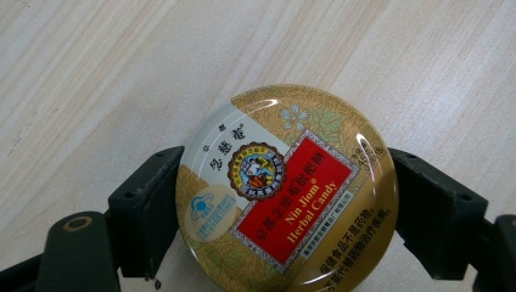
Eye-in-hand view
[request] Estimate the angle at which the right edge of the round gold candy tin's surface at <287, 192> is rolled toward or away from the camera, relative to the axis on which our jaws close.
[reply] 1 degree toward.
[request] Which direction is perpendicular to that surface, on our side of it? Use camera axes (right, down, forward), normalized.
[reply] [-0.01, -0.09, -1.00]
